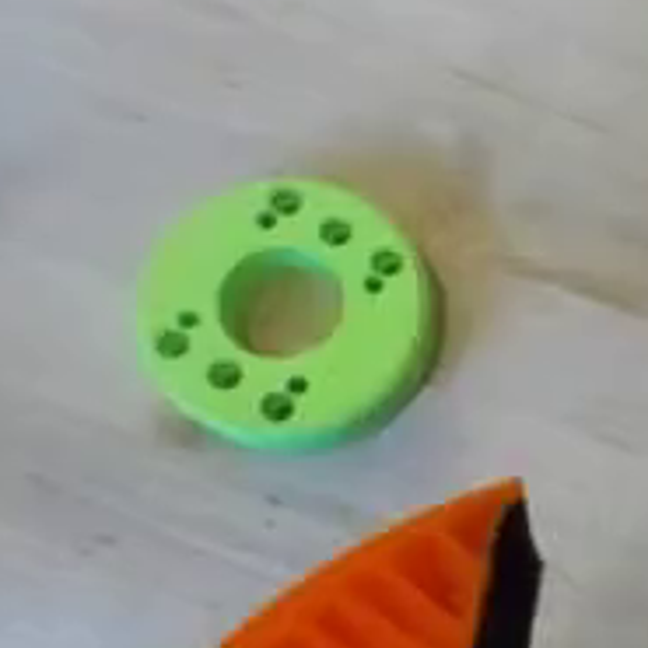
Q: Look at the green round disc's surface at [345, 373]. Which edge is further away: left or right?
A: left
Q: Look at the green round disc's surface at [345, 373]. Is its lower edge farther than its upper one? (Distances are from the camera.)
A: no
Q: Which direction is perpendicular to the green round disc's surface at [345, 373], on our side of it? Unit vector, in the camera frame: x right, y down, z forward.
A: x=-0.25, y=-0.36, z=-0.90
